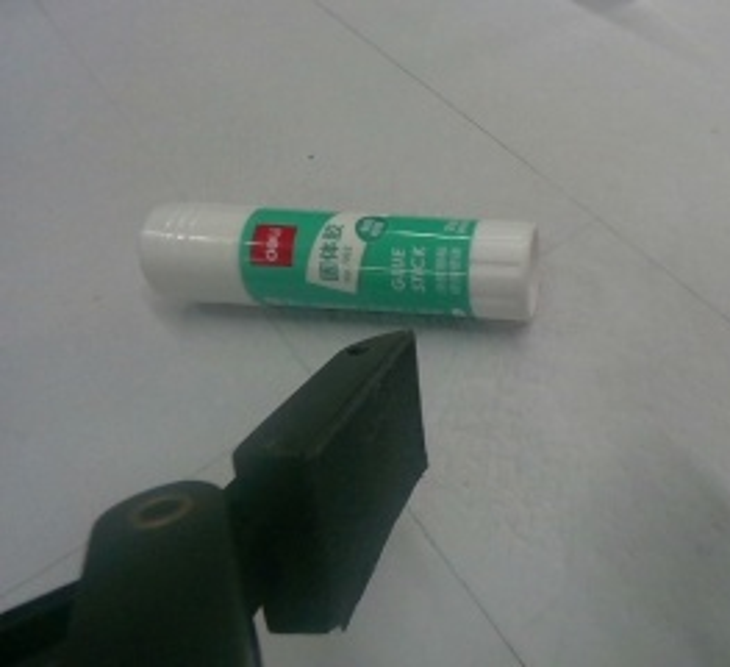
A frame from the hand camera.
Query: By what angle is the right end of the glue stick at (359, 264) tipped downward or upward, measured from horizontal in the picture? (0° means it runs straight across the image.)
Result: 3 deg downward.
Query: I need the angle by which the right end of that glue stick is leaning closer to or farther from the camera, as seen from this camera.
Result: 24 deg closer to the camera.
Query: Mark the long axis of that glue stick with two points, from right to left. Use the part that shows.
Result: (538, 274) and (140, 252)
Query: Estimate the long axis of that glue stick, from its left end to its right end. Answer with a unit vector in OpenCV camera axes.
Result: [0.93, 0.06, -0.36]
